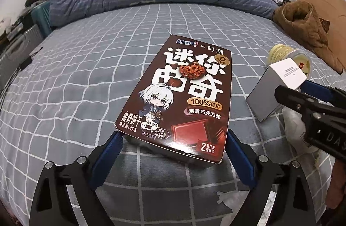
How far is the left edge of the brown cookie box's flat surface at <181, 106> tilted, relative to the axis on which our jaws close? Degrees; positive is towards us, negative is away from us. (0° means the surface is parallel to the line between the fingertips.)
1
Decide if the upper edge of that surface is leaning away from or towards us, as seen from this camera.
Away from us.
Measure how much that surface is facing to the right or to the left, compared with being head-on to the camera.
To the right by 6°.
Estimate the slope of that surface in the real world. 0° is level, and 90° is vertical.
7°.
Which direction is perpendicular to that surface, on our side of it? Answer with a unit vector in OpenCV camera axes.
[0.04, -0.45, -0.89]
